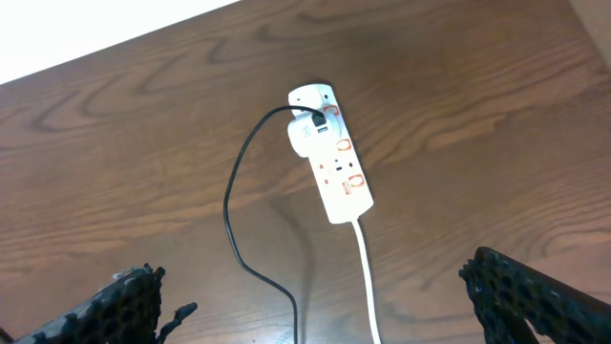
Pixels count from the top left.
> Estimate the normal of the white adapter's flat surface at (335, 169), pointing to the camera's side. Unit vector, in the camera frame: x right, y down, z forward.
[-0.10, -0.17, -0.98]
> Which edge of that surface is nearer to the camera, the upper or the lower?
Lower
